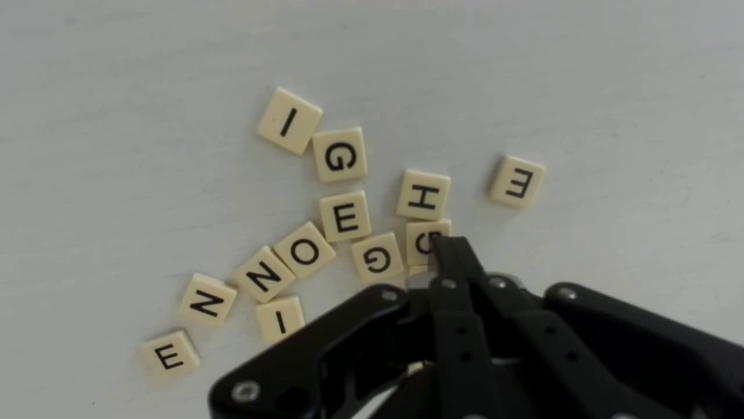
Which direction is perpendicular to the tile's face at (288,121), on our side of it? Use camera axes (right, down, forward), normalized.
(0.10, 0.32, -0.94)

